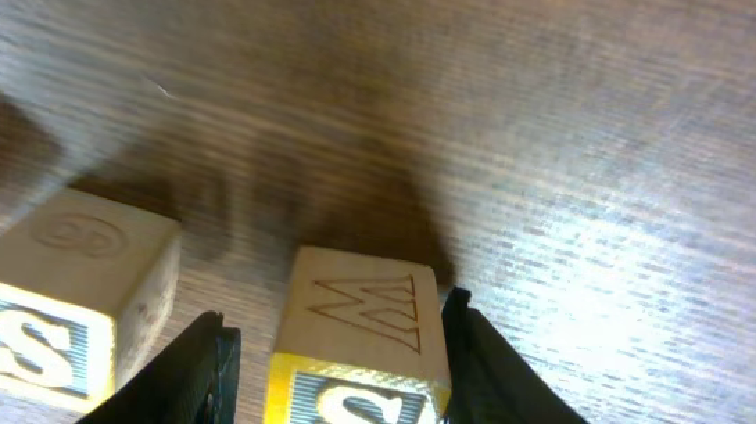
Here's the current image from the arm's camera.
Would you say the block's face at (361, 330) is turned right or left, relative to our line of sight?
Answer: right
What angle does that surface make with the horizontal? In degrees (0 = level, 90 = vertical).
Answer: 89°
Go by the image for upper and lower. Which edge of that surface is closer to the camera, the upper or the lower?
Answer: lower
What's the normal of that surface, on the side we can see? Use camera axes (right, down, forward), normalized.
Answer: x=0.20, y=-0.84, z=-0.50
